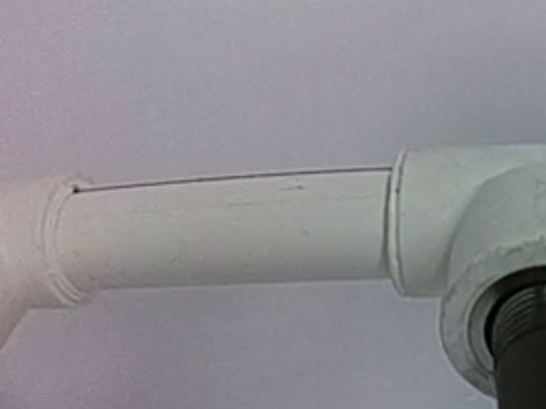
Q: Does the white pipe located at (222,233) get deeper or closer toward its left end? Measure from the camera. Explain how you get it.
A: Ends: left (56,246); right (388,224)
Axis, right to left (right, down, forward): (-0.94, 0.05, 0.34)
Result: Deeper
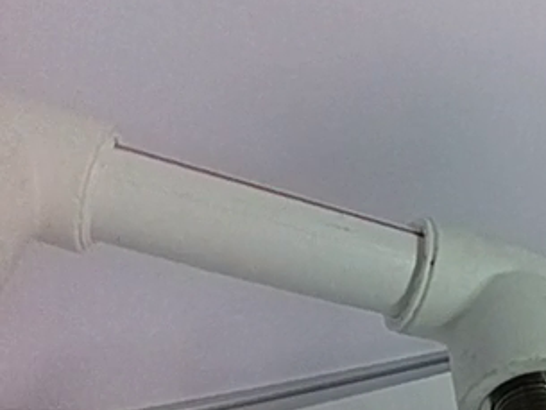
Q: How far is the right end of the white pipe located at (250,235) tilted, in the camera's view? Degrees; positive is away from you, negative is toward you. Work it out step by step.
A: Ends: right (412,276); left (87,192)
Axis, left to right (right, down, forward): (0.96, 0.26, 0.08)
Result: 4
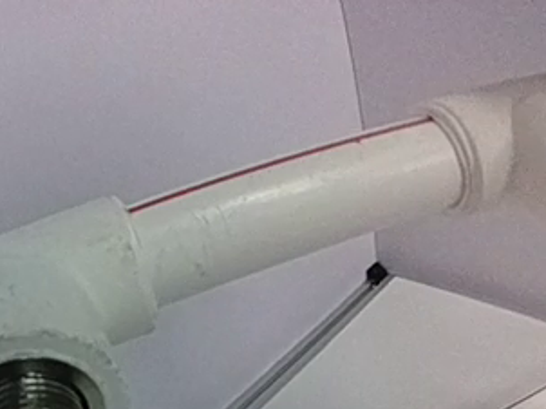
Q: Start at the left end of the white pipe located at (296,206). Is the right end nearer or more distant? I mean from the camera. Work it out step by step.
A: Ends: right (457,159); left (138,260)
Axis, left to right (right, down, forward): (0.87, -0.29, 0.39)
Result: More distant
